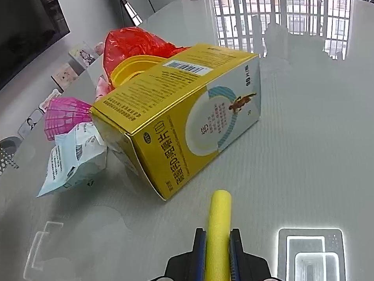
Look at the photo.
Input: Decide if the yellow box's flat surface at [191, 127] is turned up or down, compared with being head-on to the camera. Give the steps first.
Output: Normal (right, down, forward): [0.65, 0.38, -0.66]
Result: Down
